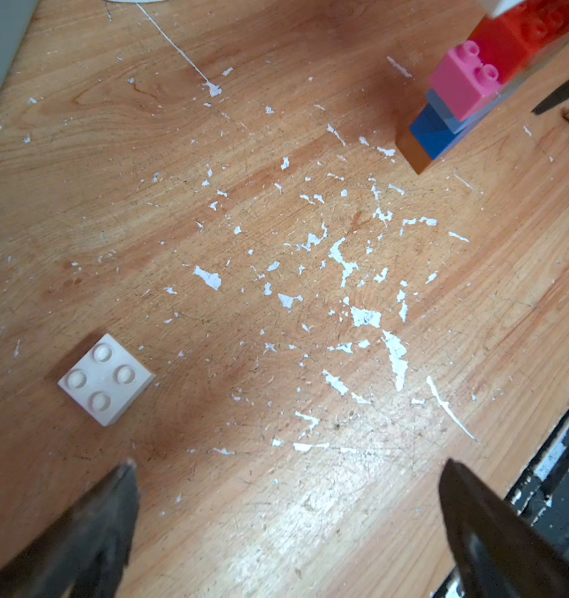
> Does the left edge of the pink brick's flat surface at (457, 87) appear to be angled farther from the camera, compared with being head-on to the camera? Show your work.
Normal (right, down, forward): x=-0.79, y=0.54, z=-0.29
Result: Yes.
